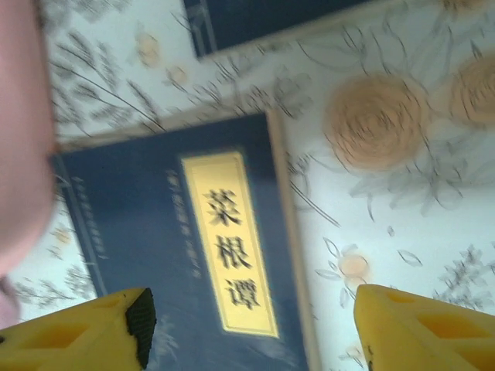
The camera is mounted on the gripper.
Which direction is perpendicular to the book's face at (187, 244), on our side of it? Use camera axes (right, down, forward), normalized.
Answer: (-0.33, 0.28, -0.90)
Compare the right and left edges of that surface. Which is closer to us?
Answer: Right.
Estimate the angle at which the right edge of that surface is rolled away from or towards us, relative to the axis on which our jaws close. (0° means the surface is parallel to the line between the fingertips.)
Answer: 19 degrees towards.
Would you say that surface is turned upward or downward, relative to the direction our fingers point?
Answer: Up.
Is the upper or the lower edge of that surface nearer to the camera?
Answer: Upper.
